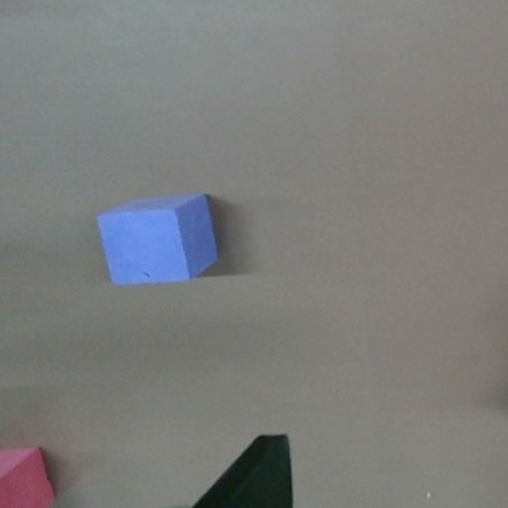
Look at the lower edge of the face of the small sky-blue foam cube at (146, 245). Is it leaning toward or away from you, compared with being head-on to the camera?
Away.
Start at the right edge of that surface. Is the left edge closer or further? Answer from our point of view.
Further.
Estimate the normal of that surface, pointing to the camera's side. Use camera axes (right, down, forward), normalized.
[-0.29, 0.25, -0.92]
